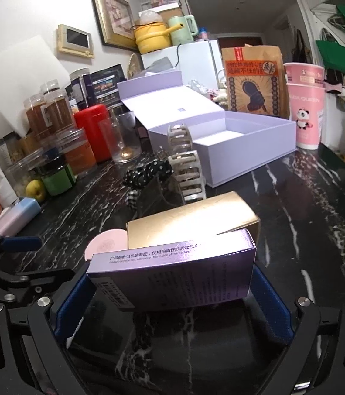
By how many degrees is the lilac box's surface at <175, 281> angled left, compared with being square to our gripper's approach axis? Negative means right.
-2

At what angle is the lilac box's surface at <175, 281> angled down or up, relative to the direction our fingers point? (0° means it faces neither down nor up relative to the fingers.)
down by 18 degrees

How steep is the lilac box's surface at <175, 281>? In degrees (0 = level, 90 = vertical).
88 degrees

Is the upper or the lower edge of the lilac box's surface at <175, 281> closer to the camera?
the upper edge

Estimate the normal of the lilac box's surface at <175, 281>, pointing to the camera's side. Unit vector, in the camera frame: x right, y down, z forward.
[0.02, 0.50, -0.87]

